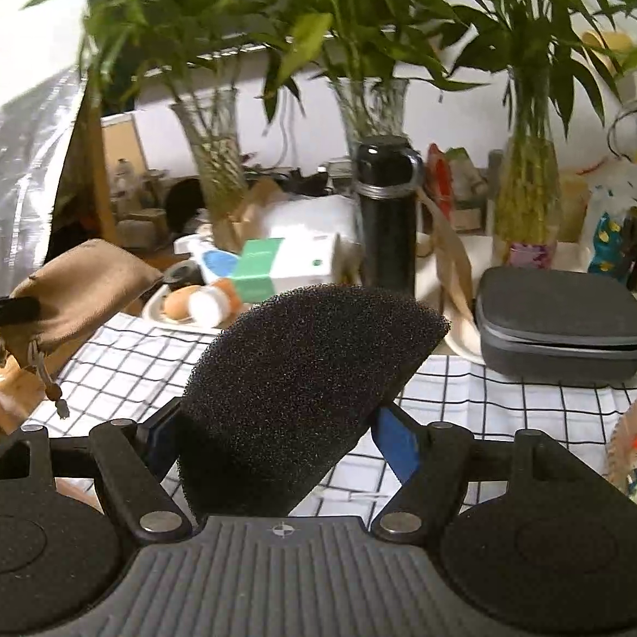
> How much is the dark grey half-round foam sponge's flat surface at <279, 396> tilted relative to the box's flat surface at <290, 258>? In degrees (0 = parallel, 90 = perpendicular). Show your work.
Normal (right, down, forward): (0.09, -0.16, -0.98)
Other normal: (-0.22, -0.68, -0.70)
Result: 39°
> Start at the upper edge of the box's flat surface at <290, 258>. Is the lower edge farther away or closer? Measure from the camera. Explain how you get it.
Normal (right, down, forward): (-0.22, -0.68, -0.70)
Result: closer
